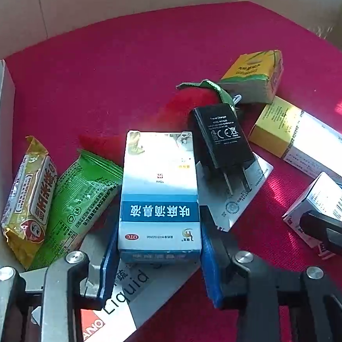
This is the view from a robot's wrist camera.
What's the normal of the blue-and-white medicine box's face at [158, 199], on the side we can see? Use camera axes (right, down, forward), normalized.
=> (0.05, -0.54, -0.84)
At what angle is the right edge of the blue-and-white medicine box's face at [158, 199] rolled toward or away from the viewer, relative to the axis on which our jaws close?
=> 0 degrees.
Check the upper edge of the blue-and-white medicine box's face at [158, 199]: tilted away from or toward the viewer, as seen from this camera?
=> Away.
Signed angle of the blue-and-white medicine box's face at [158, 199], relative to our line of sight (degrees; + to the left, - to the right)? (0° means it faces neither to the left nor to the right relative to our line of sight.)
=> -1
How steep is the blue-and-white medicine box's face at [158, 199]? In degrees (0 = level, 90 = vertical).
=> 1 degree.
